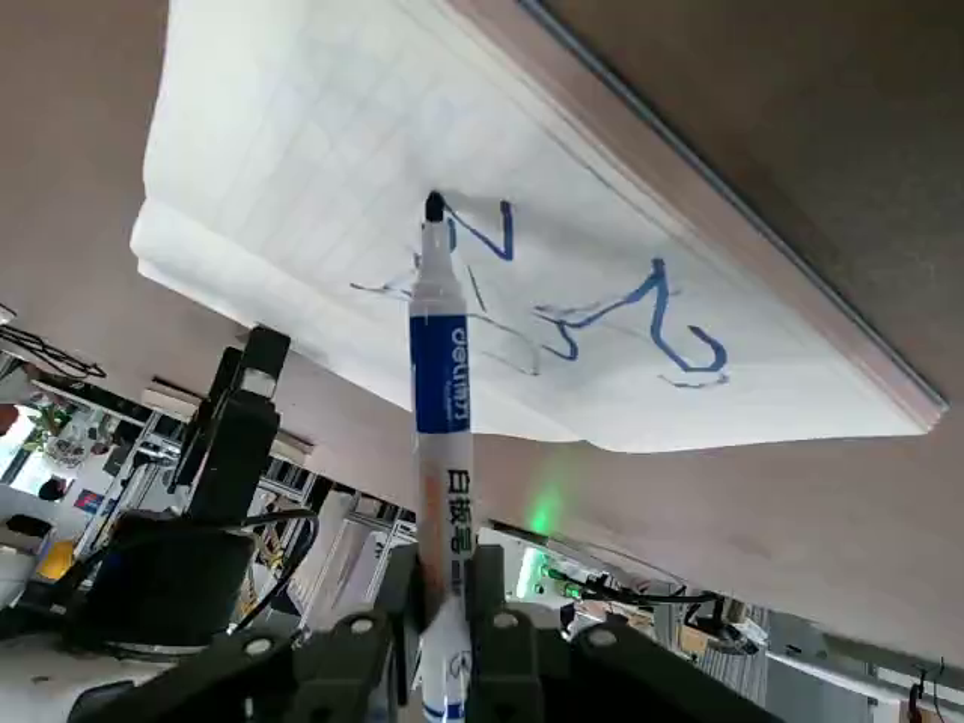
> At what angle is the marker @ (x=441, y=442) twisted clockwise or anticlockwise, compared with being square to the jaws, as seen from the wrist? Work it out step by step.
Ends: upper (x=434, y=192); lower (x=449, y=721)
Axis, lower to upper (right, down, forward): (-0.03, -1.00, -0.05)
Fingers: (0.01, -0.11, 0.99)
Result: 1° anticlockwise
